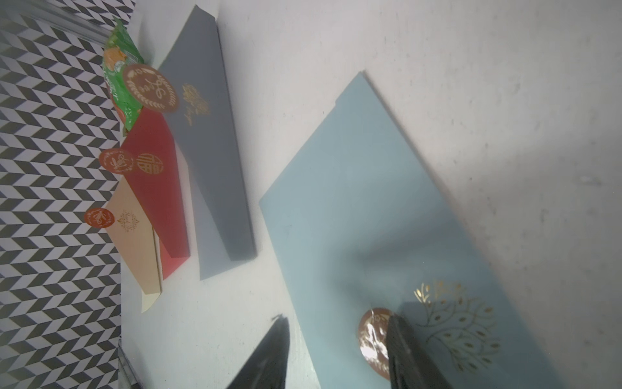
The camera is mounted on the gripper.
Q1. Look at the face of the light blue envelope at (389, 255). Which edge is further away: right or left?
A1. Left

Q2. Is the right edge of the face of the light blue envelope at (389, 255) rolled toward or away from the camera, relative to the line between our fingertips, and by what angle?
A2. 39 degrees toward

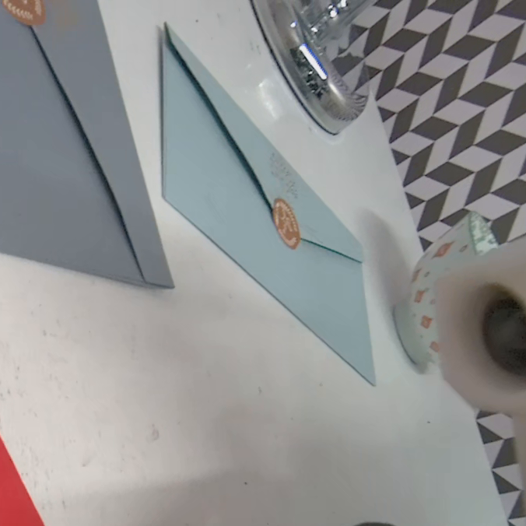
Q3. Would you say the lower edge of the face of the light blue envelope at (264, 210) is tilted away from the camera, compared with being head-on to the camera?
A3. Nope

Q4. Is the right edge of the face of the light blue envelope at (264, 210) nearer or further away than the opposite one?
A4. Further away

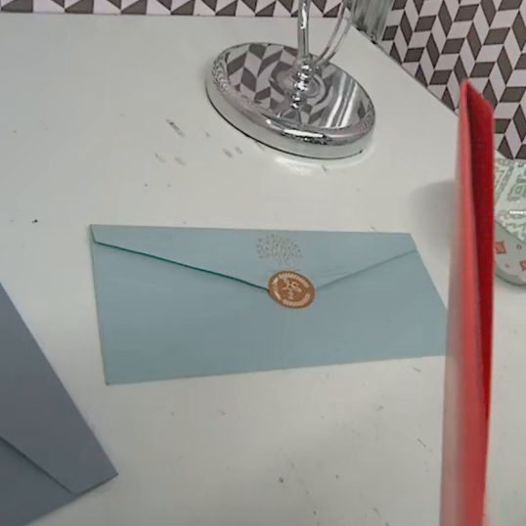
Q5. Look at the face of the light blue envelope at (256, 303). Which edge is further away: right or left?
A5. Right

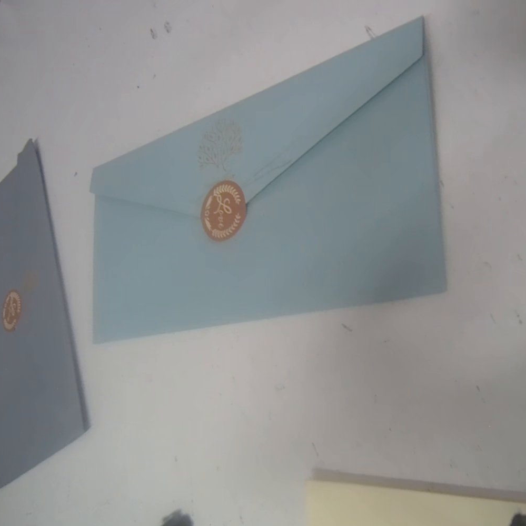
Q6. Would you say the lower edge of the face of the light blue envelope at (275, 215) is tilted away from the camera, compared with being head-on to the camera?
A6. Nope

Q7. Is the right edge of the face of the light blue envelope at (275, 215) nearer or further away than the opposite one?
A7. Nearer

